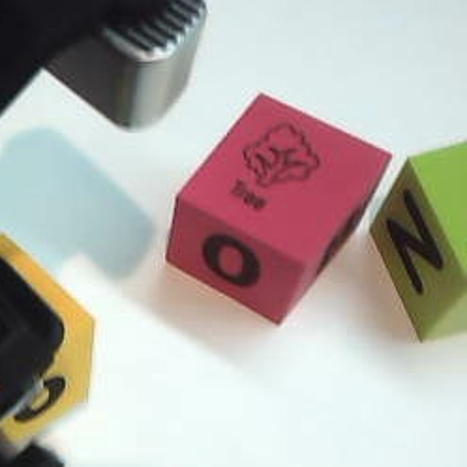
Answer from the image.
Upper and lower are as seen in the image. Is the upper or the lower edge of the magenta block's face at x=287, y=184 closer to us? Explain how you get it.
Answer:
Normal (right, down, forward): (0.10, -0.47, -0.87)
Result: the lower edge
